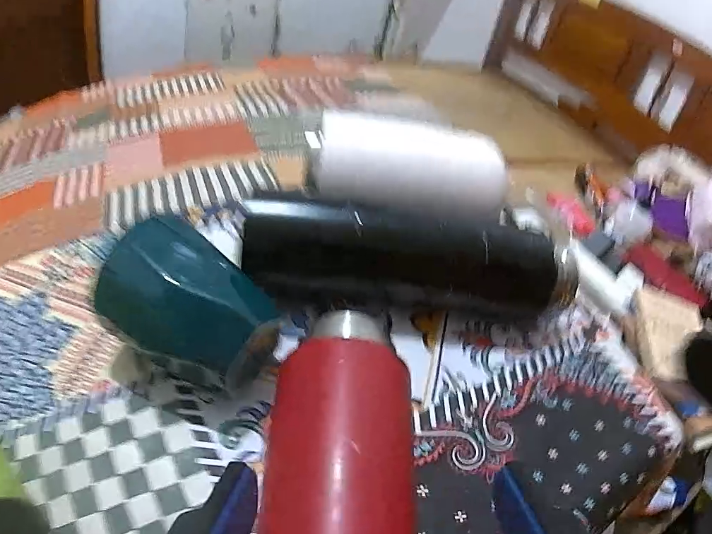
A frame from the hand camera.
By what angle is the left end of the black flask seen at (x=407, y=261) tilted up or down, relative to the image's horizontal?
6 deg up
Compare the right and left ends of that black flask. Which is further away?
right
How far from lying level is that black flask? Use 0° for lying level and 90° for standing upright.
0 deg
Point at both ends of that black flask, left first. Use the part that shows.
(x=237, y=248) and (x=574, y=284)
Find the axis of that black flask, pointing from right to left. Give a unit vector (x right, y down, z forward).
x=-0.99, y=-0.09, z=-0.09
